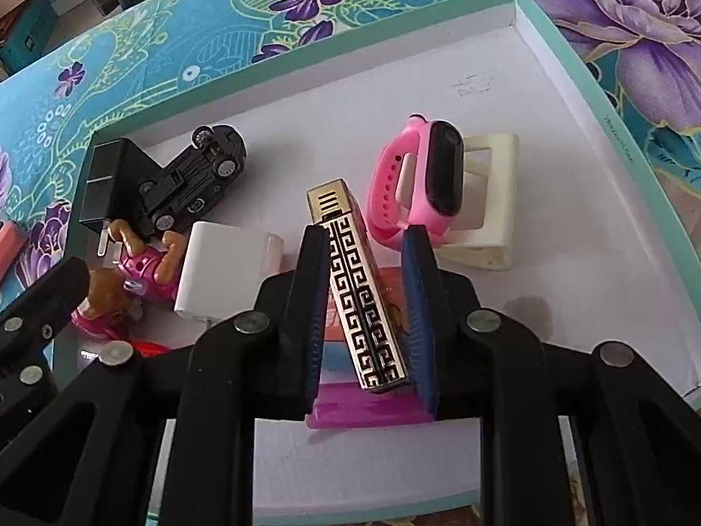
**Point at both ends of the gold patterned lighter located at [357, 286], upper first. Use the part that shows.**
[333, 181] and [383, 391]

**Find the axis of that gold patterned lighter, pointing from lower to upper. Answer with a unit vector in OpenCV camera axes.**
[-0.21, -0.90, 0.37]

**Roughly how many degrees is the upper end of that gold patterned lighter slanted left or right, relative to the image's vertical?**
14 degrees left

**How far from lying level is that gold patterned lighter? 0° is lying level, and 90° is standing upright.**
0 degrees

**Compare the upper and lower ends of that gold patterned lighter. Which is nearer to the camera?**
lower

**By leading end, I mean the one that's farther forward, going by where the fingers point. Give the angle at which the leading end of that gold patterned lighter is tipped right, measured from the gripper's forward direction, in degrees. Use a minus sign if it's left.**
-15

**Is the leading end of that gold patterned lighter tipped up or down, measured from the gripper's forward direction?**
up

